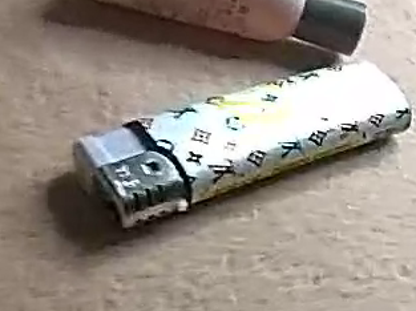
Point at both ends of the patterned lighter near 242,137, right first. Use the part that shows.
403,87 and 84,194
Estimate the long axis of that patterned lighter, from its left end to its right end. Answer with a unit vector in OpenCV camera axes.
[0.82, -0.29, 0.49]
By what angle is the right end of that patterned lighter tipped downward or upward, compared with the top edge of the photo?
upward by 18°
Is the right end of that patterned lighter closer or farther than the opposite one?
farther
